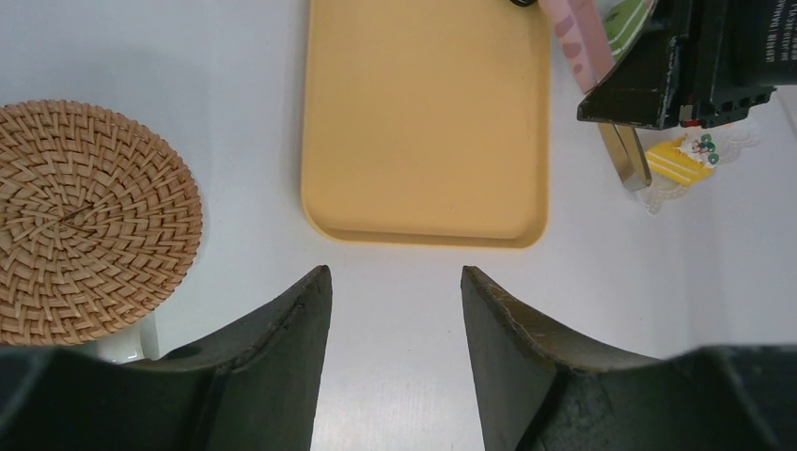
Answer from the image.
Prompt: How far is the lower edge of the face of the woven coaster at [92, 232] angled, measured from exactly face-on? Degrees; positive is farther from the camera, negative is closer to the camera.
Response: -2

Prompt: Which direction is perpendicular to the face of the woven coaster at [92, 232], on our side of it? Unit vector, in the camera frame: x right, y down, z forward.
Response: (0.41, -0.05, -0.91)

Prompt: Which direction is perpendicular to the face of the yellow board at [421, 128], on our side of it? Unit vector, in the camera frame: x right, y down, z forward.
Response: (0.40, -0.04, -0.92)

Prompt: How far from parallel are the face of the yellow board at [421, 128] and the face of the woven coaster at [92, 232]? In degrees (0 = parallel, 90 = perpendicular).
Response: 1°

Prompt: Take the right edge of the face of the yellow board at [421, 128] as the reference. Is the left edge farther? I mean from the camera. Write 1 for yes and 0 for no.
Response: 0

